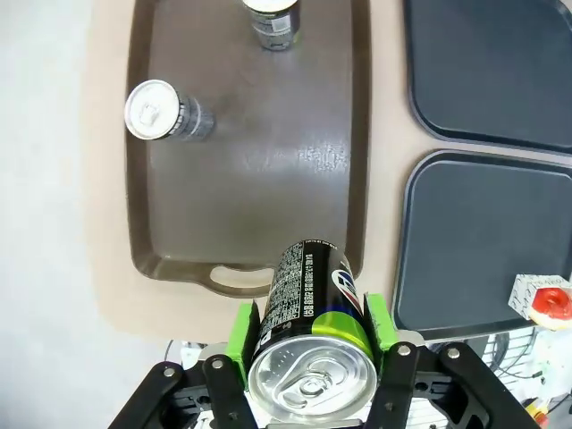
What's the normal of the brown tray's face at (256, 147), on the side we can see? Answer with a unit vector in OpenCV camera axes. x=-0.03, y=0.21, z=-0.98
